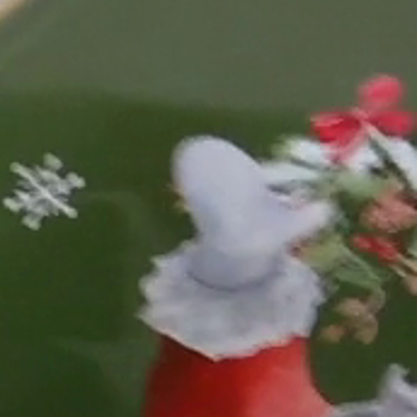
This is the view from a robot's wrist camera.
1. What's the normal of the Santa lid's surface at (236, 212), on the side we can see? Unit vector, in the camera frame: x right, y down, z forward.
(0.15, -0.03, -0.99)
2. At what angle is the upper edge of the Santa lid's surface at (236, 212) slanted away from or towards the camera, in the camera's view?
1 degree away from the camera
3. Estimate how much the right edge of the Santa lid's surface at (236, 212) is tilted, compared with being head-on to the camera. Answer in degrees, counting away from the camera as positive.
10
